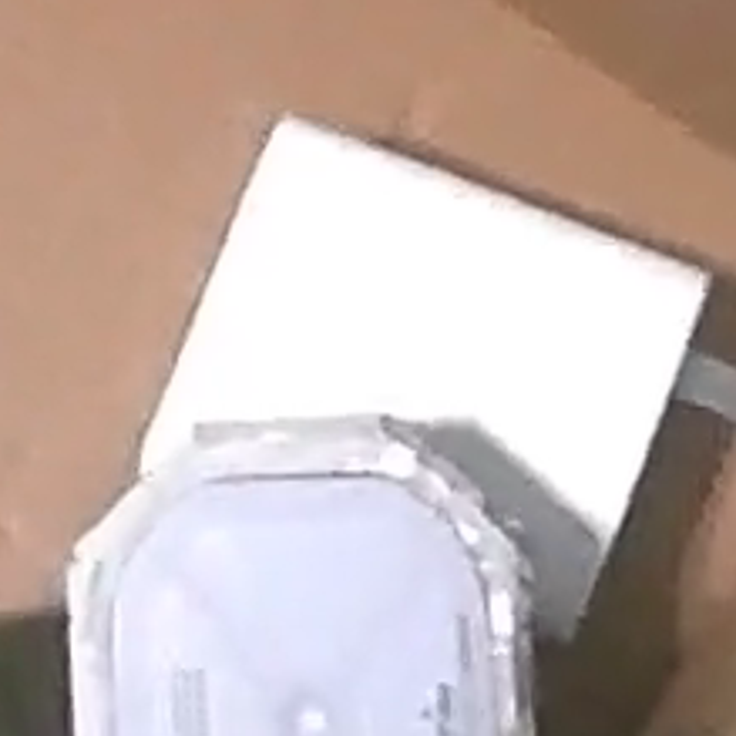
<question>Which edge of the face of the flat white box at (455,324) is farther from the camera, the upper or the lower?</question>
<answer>The upper edge</answer>
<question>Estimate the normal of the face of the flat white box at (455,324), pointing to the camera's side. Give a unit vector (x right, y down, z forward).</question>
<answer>x=-0.03, y=-0.14, z=-0.99</answer>
